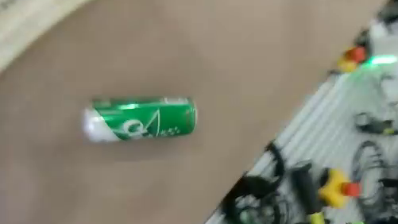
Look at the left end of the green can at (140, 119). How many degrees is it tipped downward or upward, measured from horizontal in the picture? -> down by 3°
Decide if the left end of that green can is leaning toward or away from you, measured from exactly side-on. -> toward
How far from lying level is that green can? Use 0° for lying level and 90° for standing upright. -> 2°
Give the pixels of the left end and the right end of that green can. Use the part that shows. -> (83, 122) and (197, 116)
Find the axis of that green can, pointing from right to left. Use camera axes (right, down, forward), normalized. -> [-0.90, 0.02, -0.43]
